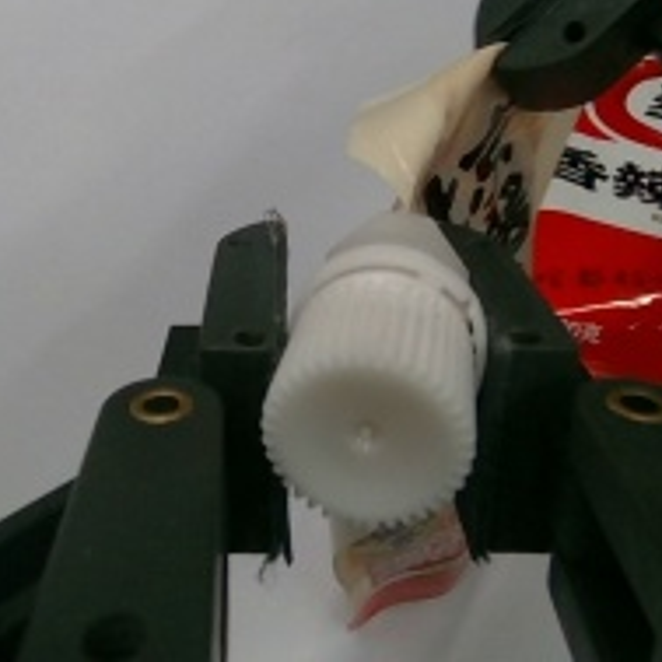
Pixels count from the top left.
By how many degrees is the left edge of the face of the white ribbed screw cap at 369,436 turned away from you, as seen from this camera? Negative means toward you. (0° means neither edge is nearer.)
2
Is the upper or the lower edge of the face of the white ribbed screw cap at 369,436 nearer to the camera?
The upper edge.
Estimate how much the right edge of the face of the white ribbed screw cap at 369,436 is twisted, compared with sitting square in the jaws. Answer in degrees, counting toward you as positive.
8
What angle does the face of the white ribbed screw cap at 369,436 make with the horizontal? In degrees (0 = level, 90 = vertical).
55 degrees.
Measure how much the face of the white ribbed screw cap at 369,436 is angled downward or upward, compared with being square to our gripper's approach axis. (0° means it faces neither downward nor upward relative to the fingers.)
1 degree upward.
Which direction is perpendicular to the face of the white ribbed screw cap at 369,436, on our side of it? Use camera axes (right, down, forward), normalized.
x=-0.07, y=0.40, z=-0.92
